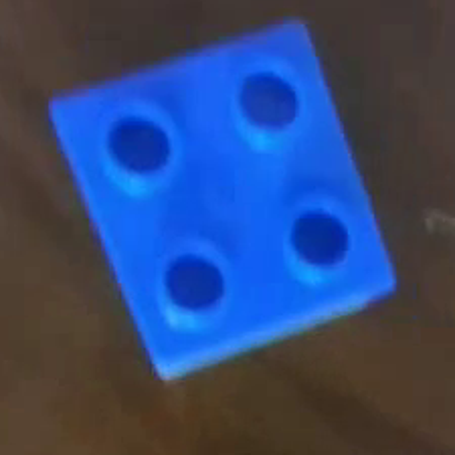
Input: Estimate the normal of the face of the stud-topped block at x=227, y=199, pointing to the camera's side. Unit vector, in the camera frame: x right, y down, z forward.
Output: (0.00, -0.10, -0.99)
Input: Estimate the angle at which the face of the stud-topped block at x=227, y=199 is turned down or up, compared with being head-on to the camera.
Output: 7° up
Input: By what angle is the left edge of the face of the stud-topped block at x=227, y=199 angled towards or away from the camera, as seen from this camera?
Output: 0°
